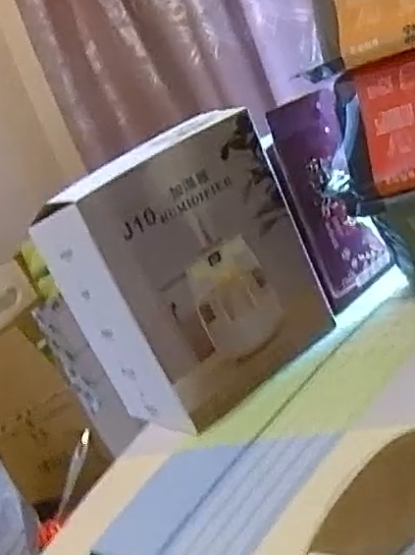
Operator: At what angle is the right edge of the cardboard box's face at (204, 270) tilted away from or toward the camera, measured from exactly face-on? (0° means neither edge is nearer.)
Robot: away by 25 degrees
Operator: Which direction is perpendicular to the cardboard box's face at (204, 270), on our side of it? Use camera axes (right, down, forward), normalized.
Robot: (0.43, -0.02, -0.90)
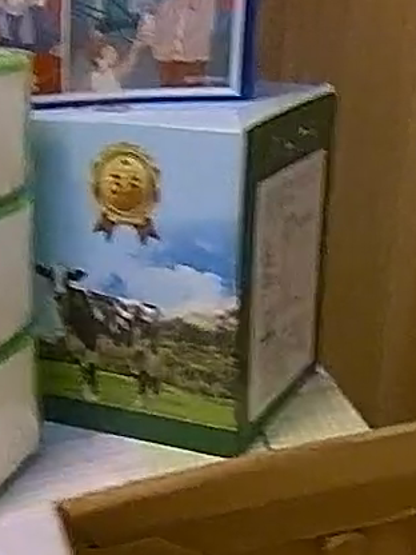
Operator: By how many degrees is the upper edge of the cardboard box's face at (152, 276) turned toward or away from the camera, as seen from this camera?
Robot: toward by 22 degrees
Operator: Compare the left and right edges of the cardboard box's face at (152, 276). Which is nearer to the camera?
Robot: right
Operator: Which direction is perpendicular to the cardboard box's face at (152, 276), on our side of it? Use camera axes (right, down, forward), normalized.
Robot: (-0.43, 0.32, -0.84)
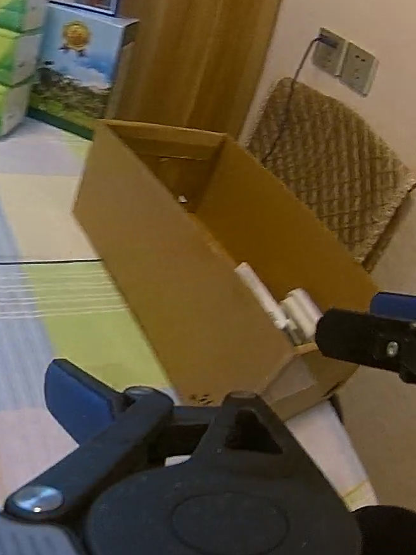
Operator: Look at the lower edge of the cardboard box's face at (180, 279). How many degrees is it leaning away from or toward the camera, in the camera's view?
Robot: away by 8 degrees
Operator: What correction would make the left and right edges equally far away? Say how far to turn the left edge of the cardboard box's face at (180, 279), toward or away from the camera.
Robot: turn it toward the camera by 50 degrees
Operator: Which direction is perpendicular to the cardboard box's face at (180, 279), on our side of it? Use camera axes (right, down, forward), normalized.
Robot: (-0.72, 0.09, -0.69)
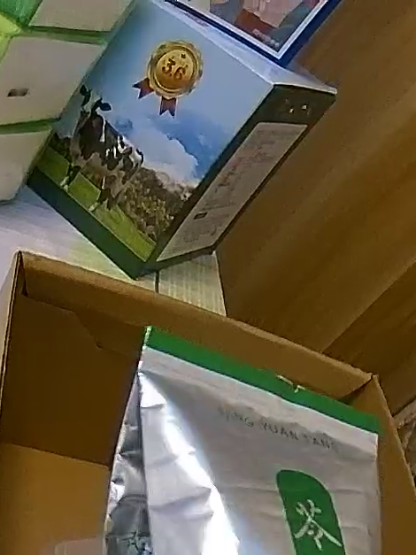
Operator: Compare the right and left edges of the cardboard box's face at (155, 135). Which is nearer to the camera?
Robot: right
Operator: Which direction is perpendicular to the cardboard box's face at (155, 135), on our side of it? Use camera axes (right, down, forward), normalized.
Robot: (-0.47, 0.22, -0.86)
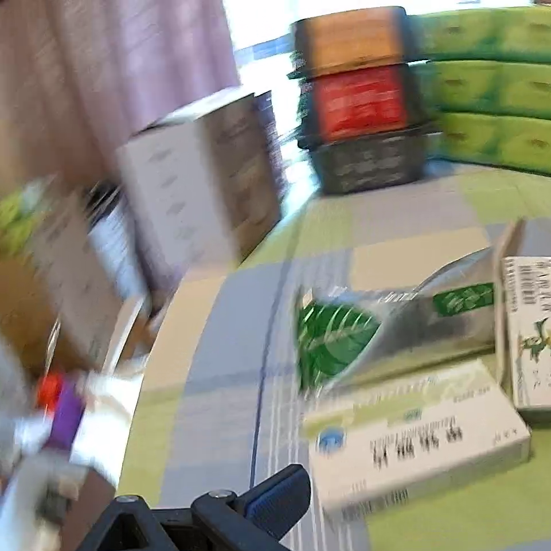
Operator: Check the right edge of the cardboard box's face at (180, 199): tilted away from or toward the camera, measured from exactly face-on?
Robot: toward
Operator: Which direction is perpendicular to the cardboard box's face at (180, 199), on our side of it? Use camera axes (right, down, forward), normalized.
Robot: (-0.41, 0.55, -0.73)
